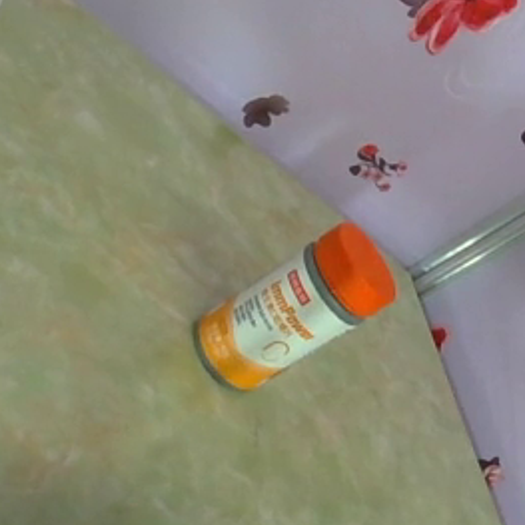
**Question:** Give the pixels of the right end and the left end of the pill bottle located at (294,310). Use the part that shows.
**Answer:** (377,248) and (210,373)

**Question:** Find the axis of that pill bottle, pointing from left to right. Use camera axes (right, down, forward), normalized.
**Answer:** x=0.73, y=-0.58, z=-0.36

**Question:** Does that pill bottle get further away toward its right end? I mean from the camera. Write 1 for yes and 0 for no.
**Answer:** 0

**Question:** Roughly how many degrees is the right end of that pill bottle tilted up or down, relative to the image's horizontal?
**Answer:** Up by 37 deg.

